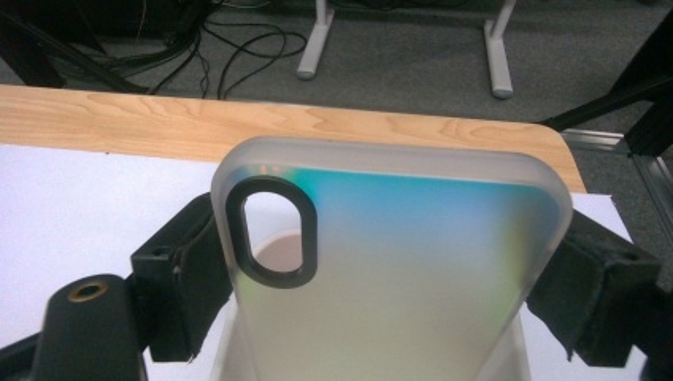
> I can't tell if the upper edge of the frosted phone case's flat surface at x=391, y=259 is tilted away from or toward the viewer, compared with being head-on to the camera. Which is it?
Toward.
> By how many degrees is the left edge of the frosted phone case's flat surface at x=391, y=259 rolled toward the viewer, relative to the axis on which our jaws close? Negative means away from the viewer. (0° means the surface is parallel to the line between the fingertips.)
-3
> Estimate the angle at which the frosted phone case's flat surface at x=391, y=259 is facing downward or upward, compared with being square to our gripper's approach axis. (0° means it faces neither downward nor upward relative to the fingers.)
14° down.
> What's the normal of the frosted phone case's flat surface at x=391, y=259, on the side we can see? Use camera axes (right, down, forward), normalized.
x=-0.06, y=0.53, z=-0.84
